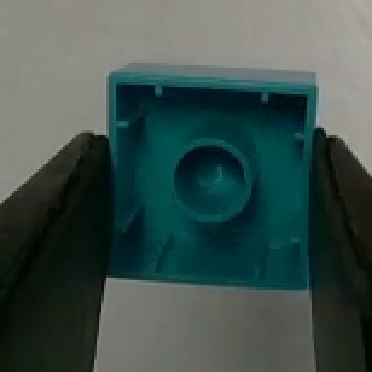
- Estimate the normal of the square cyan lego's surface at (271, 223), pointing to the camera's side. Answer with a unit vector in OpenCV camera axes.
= (-0.11, 0.21, -0.97)
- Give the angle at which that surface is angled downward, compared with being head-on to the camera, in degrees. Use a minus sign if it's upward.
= 14
